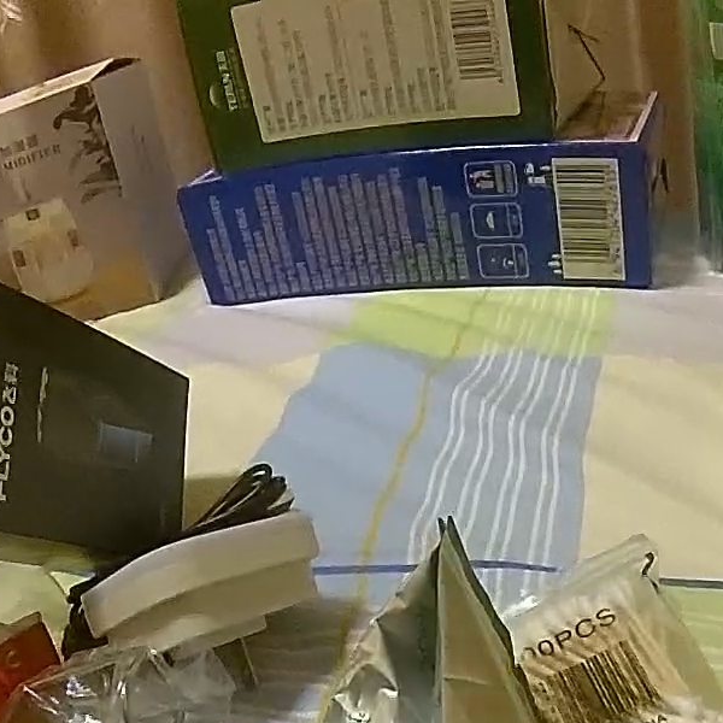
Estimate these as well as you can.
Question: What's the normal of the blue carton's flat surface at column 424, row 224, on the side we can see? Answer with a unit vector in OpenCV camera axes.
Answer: (-0.32, 0.42, -0.85)

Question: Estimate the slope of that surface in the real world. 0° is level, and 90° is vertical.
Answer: 88°.

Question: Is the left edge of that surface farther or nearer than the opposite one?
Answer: Farther.

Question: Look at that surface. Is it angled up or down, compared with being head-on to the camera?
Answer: Down.

